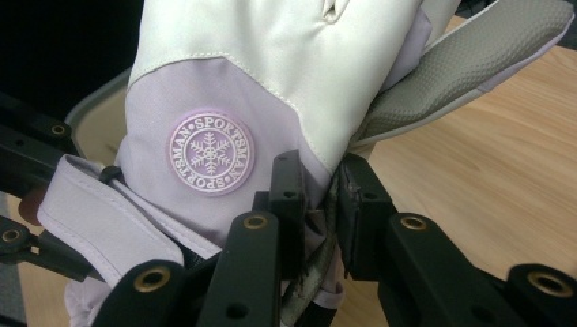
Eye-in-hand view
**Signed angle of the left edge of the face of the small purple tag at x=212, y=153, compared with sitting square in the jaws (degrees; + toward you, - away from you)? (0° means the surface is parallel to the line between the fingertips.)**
2

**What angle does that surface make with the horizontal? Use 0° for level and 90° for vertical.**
43°.

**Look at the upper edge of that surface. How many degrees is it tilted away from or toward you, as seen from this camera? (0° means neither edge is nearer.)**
5° toward.

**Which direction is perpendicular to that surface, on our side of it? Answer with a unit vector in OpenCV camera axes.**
[0.03, 0.12, -0.99]

